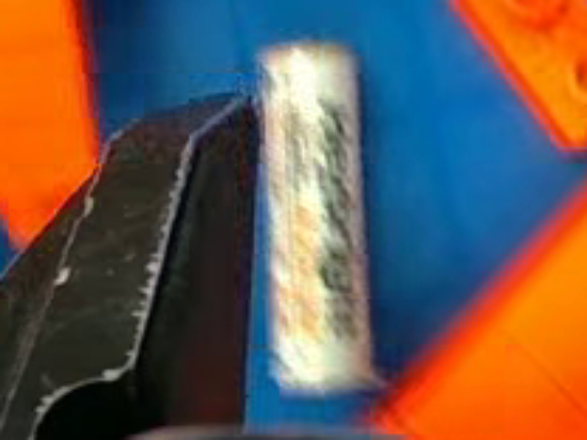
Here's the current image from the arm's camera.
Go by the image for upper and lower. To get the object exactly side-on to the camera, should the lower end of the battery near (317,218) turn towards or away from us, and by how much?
Turn it away from us by 2°
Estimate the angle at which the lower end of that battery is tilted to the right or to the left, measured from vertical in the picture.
Right by 1°
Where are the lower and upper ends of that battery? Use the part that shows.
(319,397) and (315,43)
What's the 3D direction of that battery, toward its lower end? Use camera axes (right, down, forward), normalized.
x=0.01, y=1.00, z=-0.04
